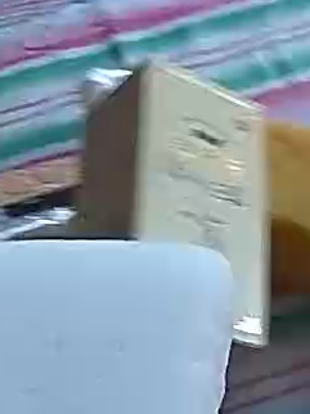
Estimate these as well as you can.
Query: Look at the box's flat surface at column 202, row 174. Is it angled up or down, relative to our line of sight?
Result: Up
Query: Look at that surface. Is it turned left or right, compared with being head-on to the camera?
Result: Right
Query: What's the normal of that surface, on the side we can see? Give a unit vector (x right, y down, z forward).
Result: (0.55, -0.38, -0.75)
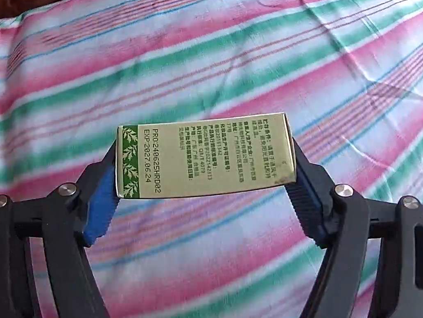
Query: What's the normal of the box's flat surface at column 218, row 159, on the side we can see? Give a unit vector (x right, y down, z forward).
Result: (0.07, -0.22, -0.97)
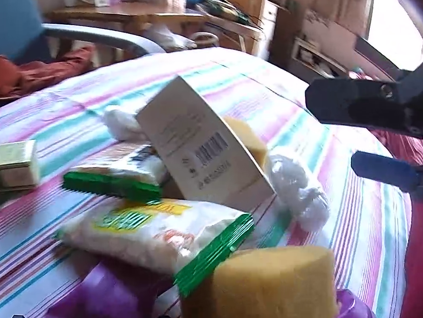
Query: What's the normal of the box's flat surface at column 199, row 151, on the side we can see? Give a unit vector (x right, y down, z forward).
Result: (-0.39, -0.24, -0.89)
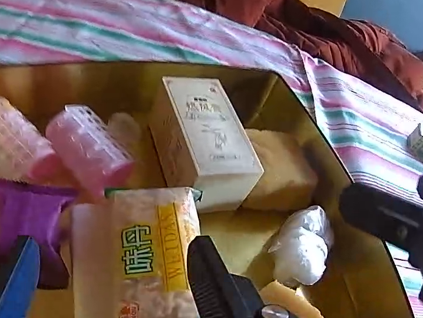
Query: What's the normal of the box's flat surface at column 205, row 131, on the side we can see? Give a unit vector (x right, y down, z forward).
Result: (0.36, -0.62, -0.69)
